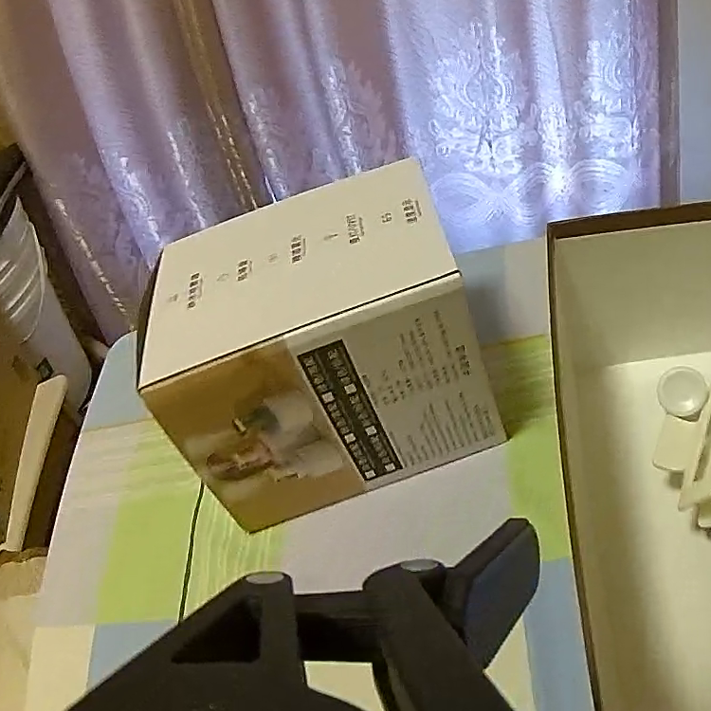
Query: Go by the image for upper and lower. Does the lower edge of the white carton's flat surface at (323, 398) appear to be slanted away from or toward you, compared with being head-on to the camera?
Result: Away
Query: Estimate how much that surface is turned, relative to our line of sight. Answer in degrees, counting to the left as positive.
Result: -8
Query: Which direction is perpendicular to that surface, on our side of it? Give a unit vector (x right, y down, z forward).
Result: [0.12, 0.64, -0.76]
